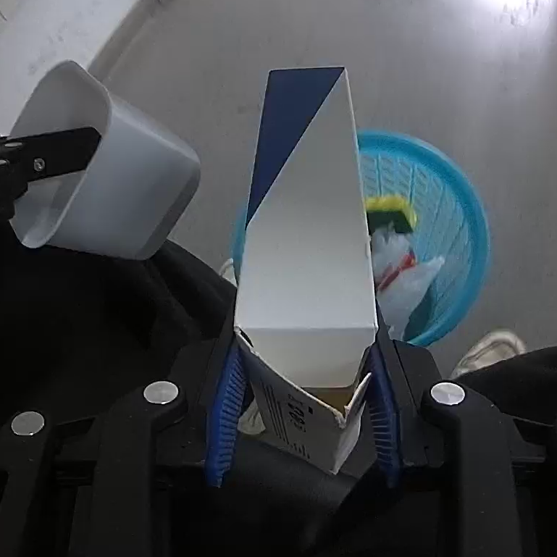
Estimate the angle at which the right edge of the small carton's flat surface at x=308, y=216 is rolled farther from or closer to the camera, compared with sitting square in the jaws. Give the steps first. Normal (right, down, forward): (-0.15, -0.49, -0.86)
Line between the fingertips: (1.00, 0.01, -0.06)
Result: closer by 6°
